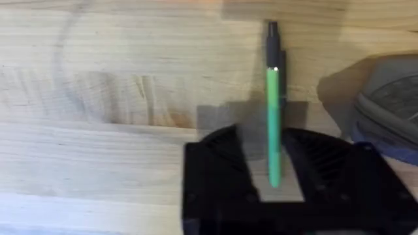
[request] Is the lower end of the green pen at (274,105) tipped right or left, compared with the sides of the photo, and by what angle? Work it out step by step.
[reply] Ends: lower (274,187); upper (273,21)
Result: 0 degrees
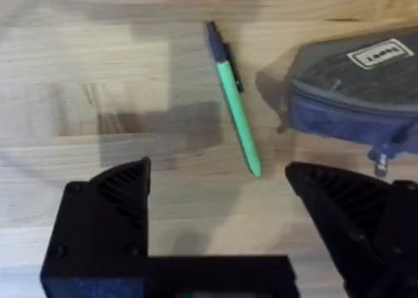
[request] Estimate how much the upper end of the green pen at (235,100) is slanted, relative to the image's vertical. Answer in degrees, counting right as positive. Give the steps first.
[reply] Ends: upper (212,20); lower (257,177)
Result: -16
